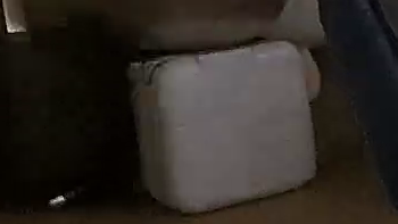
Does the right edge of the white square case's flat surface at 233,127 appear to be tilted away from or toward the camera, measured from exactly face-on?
away
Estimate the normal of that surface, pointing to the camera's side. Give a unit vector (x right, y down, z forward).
(0.29, 0.11, -0.95)
